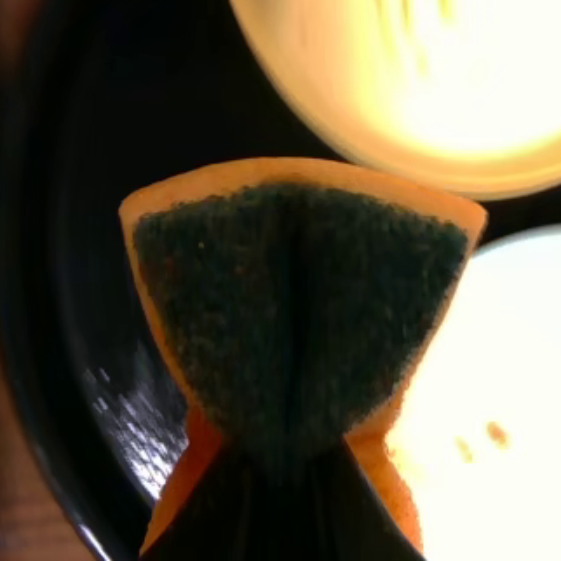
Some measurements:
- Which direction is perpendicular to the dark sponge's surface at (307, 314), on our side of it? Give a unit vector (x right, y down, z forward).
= [0.11, 0.07, -0.99]
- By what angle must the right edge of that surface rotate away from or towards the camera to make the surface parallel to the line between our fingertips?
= Turn it towards the camera by 6°.
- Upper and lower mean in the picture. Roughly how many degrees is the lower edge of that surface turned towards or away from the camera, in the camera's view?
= Away by 7°.
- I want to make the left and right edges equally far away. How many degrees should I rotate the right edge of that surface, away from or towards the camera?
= Turn it towards the camera by 9°.
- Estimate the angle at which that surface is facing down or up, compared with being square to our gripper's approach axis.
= Up by 25°.
